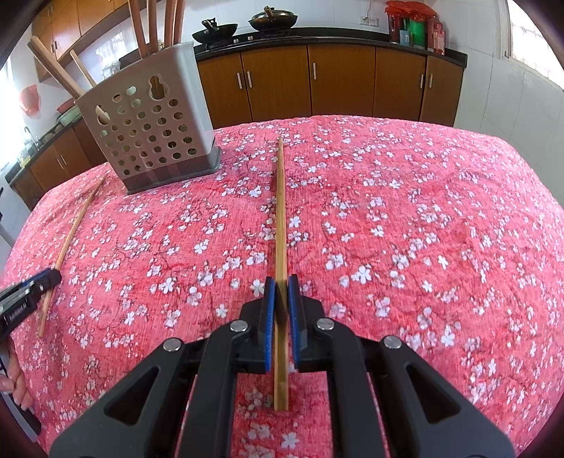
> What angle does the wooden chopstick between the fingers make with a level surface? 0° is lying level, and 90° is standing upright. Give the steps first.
Ends: upper (280, 136); lower (282, 410)
Axis, lower to upper (right, down, forward): (-0.01, -0.76, 0.65)
Up: (-0.09, -0.65, -0.76)
Result: 0 deg
